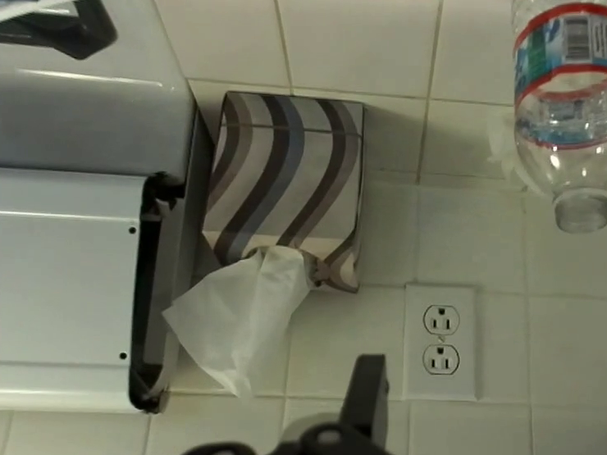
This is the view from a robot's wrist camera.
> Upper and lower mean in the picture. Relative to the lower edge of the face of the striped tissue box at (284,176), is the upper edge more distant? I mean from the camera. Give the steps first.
Normal (right, down, forward): (-0.13, -0.42, -0.90)
Result: yep
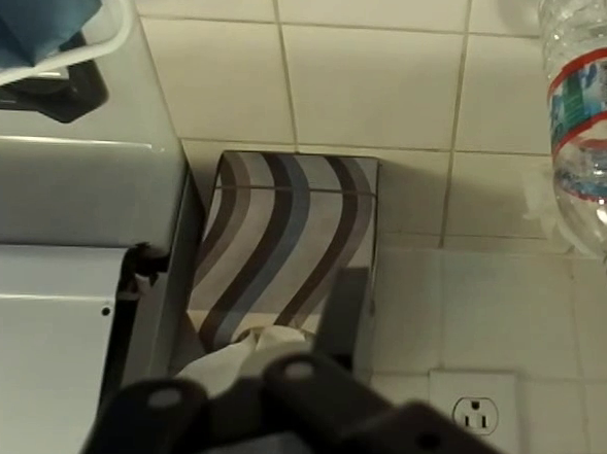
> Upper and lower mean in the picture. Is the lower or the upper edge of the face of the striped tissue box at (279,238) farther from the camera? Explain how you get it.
Normal (right, down, forward): (-0.12, -0.52, -0.84)
Result: upper
